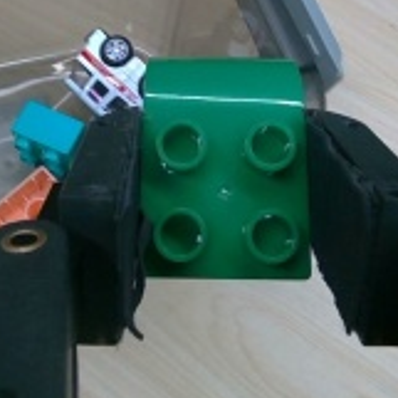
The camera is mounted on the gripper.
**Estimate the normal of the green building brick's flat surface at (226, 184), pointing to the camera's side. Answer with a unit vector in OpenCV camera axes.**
x=-0.01, y=0.15, z=-0.99

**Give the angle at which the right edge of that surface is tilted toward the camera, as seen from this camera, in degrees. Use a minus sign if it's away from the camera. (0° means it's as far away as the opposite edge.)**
-3

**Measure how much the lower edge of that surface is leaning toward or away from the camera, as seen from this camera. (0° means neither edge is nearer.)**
7 deg away from the camera.

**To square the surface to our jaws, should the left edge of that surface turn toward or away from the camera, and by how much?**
Turn it 3 deg toward the camera.

